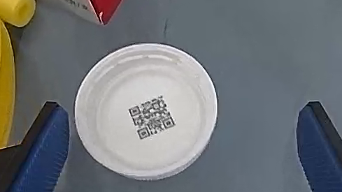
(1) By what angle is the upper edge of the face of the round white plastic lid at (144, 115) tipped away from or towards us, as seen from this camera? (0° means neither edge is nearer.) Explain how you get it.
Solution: Normal (right, down, forward): (-0.09, -0.23, -0.97)
Result: 11° away.
